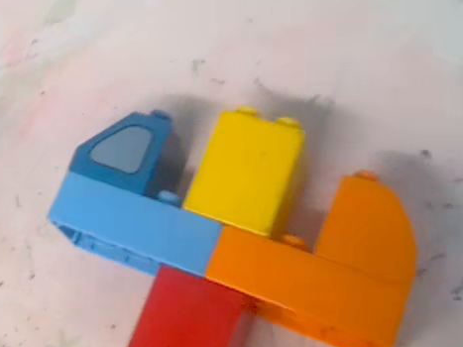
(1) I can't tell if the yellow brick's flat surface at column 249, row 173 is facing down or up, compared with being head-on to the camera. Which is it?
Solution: up
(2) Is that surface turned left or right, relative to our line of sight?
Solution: left
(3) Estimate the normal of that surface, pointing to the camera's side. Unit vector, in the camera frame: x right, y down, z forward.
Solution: (-0.15, -0.41, -0.90)
